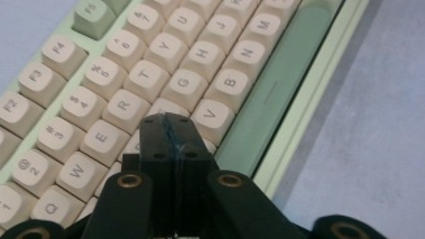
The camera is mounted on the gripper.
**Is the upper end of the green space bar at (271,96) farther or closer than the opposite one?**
Farther

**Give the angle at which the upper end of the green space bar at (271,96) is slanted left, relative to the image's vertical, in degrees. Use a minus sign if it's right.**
-28

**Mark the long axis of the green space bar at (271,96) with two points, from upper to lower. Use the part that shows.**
(322,1) and (230,172)

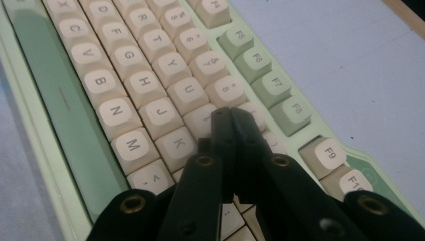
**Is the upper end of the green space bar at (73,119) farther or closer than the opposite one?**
Farther

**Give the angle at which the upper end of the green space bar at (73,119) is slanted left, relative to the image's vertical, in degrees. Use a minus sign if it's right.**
23

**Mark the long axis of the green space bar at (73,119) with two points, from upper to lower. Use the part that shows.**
(27,11) and (112,210)

